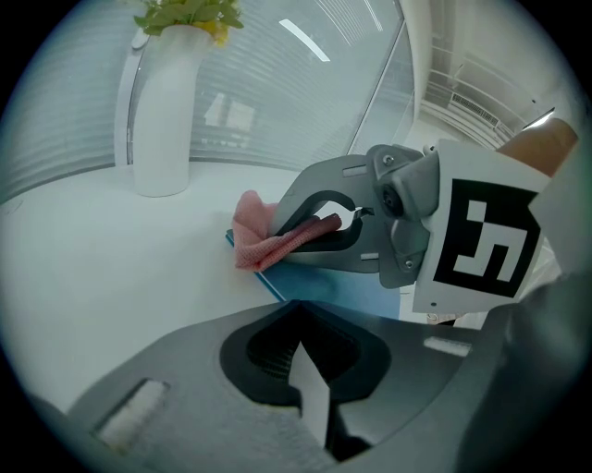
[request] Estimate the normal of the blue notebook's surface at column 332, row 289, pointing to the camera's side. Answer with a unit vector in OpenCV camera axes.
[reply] (0.34, -0.73, -0.59)
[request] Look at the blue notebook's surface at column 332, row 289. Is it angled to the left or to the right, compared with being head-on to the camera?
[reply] right
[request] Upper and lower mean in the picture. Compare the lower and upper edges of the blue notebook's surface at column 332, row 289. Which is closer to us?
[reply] lower
